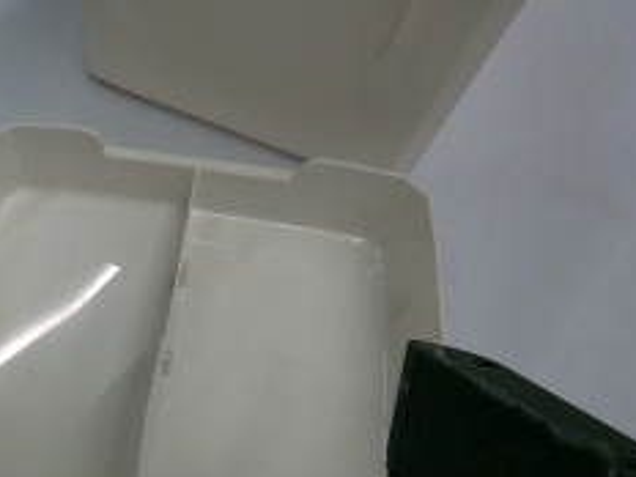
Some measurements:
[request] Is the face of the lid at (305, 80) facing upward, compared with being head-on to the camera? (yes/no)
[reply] No.
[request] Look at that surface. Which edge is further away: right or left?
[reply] Left.
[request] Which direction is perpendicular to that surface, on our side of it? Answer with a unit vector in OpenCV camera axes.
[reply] (-0.33, 0.71, -0.63)
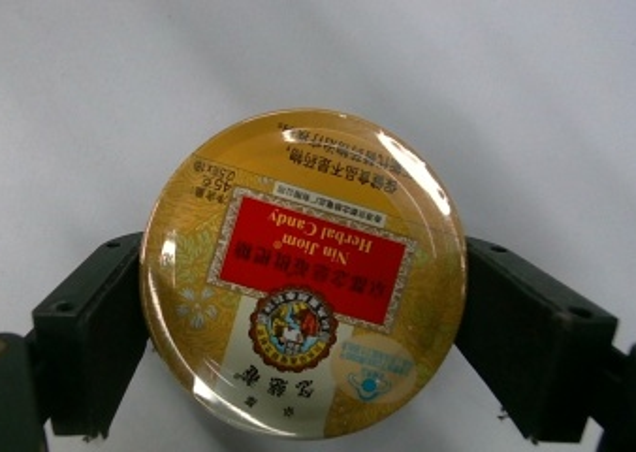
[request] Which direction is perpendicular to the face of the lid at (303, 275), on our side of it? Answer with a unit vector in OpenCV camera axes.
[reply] (0.23, 0.00, -0.97)
